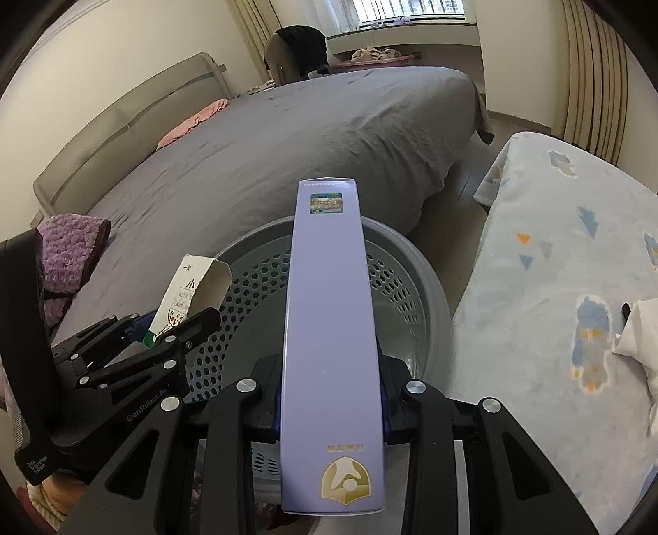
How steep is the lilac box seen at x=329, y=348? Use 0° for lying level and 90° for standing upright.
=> 3°
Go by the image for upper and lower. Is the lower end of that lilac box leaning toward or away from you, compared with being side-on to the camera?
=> Toward me
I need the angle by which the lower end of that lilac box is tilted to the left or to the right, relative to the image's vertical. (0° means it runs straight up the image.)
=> To the right by 1°
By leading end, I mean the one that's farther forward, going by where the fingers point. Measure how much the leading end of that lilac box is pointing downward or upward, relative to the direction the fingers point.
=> Upward by 42°
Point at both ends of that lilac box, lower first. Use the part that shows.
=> x=332, y=515 and x=326, y=178
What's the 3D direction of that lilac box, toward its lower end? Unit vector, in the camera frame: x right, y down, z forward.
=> [0.01, 0.81, -0.59]
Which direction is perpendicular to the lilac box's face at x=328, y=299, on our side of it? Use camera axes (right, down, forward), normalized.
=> [-0.01, -0.56, -0.83]
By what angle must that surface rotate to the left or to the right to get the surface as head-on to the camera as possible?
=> Turn it to the right by 1°
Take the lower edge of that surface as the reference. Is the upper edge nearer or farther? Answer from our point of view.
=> Farther
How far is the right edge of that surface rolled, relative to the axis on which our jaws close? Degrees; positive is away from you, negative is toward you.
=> 0
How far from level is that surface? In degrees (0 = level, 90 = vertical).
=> 13°
